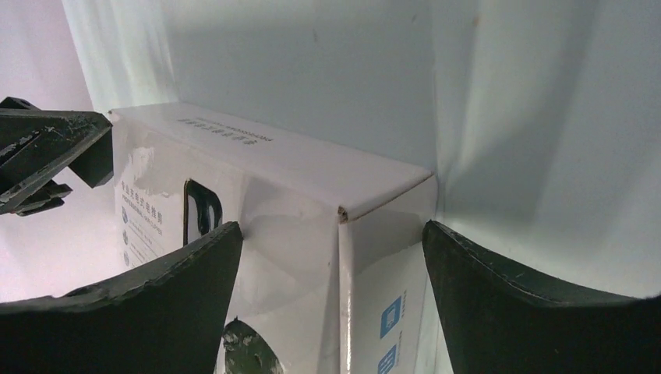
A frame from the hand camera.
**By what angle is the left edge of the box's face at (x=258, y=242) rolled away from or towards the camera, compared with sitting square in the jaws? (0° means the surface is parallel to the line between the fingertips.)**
43° away

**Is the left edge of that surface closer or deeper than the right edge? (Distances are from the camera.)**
Deeper

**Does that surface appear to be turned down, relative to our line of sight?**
Yes

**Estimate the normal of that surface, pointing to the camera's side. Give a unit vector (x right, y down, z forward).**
(-0.68, 0.13, -0.72)

